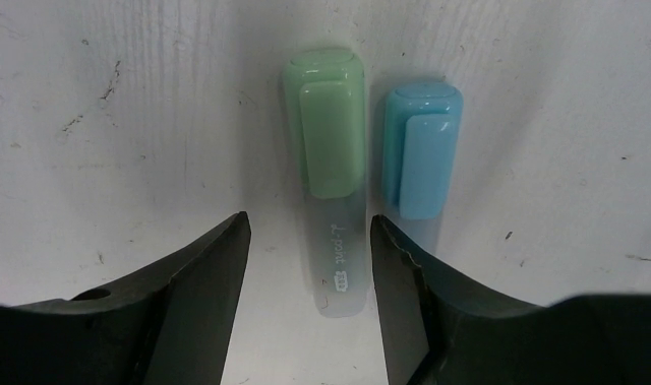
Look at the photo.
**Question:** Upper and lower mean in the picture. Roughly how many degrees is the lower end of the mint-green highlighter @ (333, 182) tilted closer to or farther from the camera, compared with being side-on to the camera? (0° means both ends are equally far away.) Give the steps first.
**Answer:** Ends: lower (342, 316); upper (323, 49)
Axis, upper to lower (right, down, forward): [0.07, 0.77, 0.63]
Result: 43 deg farther.

